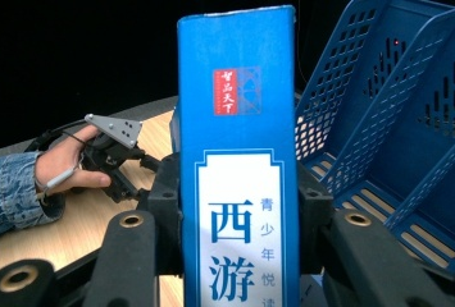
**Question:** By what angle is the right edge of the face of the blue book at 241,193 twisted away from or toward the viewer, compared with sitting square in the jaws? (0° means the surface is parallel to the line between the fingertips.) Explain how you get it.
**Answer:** Normal (right, down, forward): [-0.02, -0.02, -1.00]
Line between the fingertips: [1.00, 0.01, 0.09]
Result: toward the viewer by 6°

